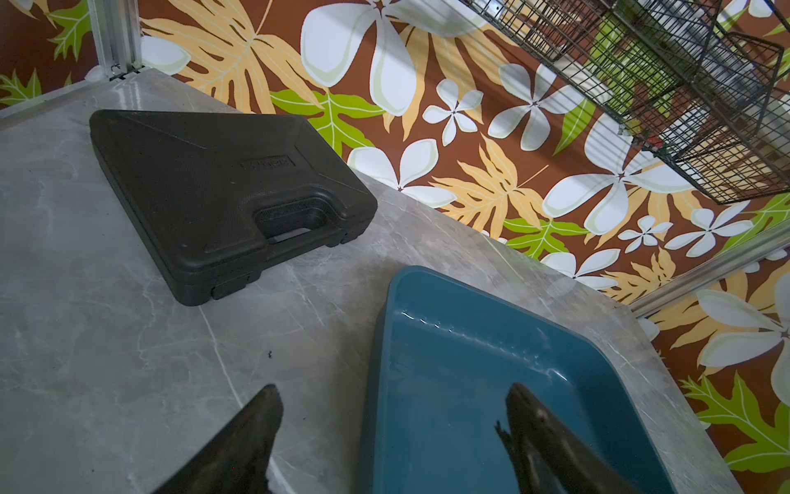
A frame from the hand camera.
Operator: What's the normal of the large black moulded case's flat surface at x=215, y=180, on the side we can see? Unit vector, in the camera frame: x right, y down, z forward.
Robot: [0.46, -0.61, -0.64]
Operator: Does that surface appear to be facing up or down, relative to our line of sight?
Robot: Up
